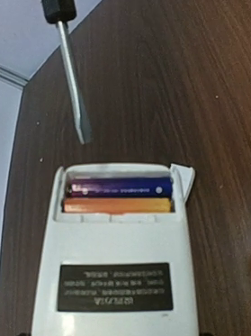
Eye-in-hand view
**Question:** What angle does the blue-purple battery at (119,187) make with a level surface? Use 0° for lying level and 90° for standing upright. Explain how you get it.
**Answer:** Ends: right (172,186); left (66,188)
Axis, left to right (right, down, forward): (1.00, -0.02, 0.00)
Up: (-0.72, -0.32, -0.62)
Result: 46°

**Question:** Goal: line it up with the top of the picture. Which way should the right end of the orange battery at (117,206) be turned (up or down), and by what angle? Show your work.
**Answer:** Ends: right (170,205); left (64,205)
Result: 0°

